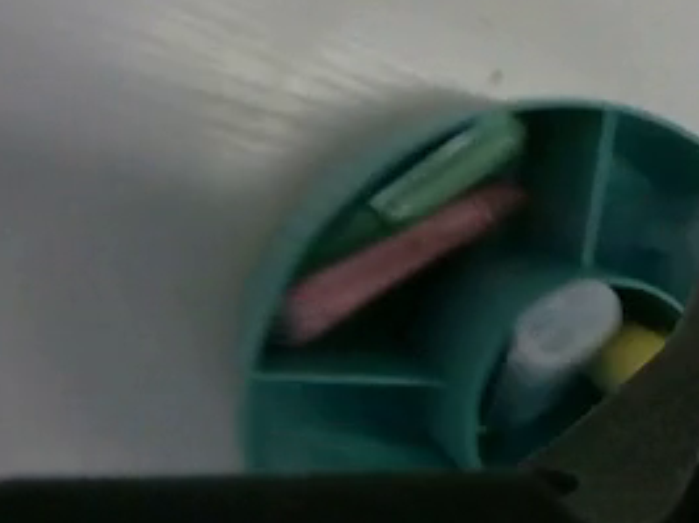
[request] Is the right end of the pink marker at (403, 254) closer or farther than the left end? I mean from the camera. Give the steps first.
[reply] Ends: right (519, 186); left (275, 329)
Axis, left to right (right, down, forward): (0.74, -0.44, 0.52)
Result: farther
